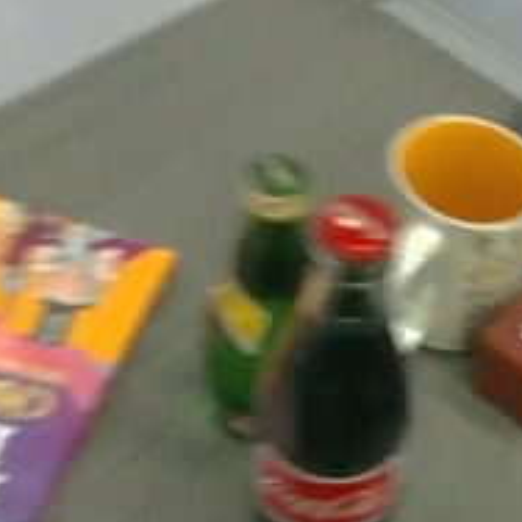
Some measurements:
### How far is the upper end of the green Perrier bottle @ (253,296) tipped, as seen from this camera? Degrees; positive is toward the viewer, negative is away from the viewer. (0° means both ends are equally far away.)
45

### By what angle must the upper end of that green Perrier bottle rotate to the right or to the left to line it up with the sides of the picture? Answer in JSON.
{"turn": "left", "degrees": 16}

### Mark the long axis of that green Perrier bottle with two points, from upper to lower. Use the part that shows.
(293,160) and (213,433)

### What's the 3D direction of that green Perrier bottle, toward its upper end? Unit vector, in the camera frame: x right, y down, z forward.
x=0.21, y=-0.71, z=-0.68

